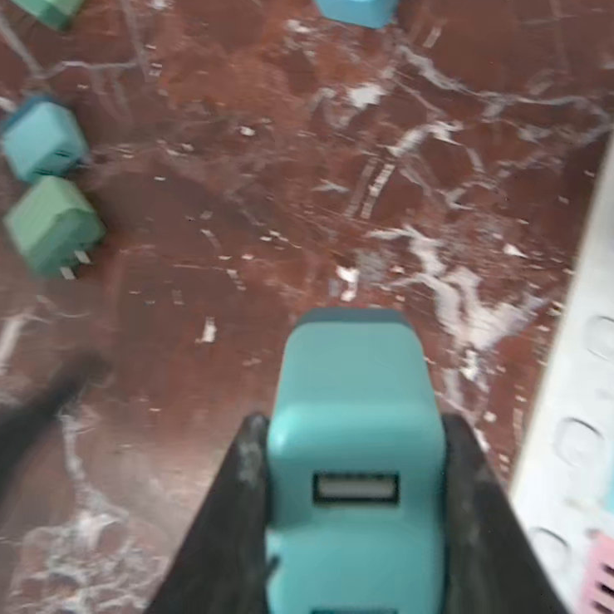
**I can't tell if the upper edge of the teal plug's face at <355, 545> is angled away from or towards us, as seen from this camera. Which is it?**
Towards us.

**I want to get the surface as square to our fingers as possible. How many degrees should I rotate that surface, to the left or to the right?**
Turn it to the right by 1 degree.

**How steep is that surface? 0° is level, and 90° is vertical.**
22 degrees.

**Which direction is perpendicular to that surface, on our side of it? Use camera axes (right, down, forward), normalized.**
x=-0.07, y=0.25, z=-0.97

